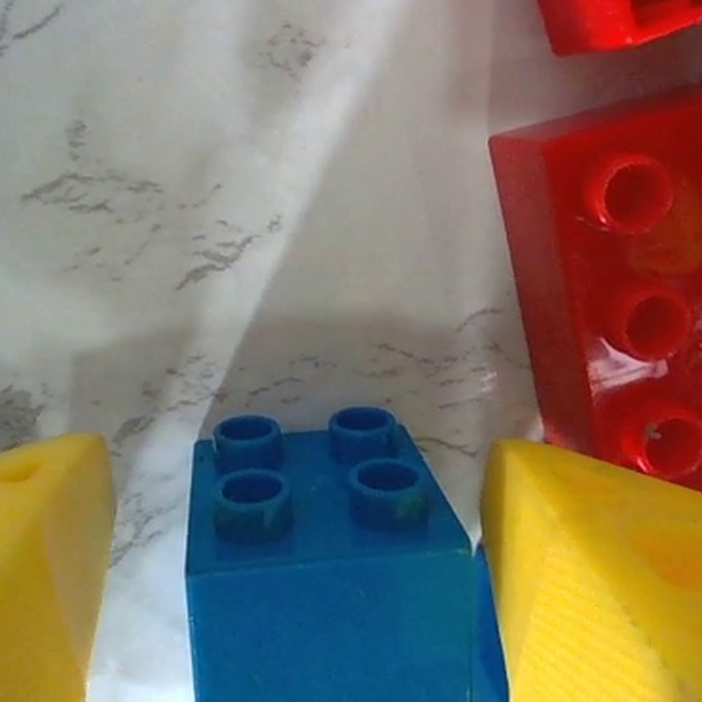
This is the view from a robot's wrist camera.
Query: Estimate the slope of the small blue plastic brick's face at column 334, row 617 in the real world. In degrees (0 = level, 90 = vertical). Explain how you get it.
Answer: Normal (right, down, forward): x=0.15, y=0.32, z=-0.94
Up: x=0.17, y=0.32, z=-0.93
Result: 1°.
